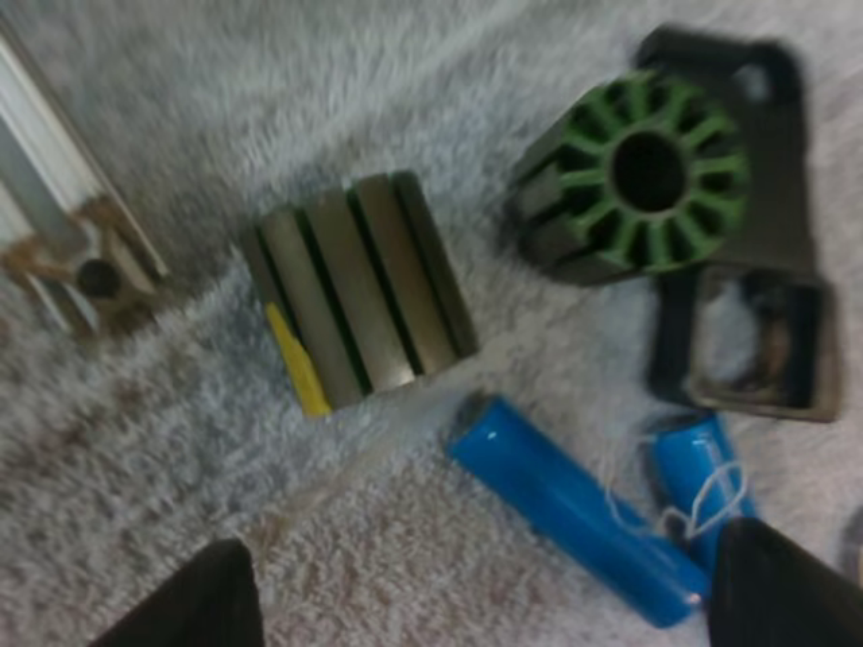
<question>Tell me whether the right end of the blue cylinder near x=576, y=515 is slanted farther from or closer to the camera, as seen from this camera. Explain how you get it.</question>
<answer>Ends: right x=689, y=619; left x=473, y=420
Axis, left to right (right, down, forward): (0.73, 0.68, 0.09)
Result: farther from the camera</answer>
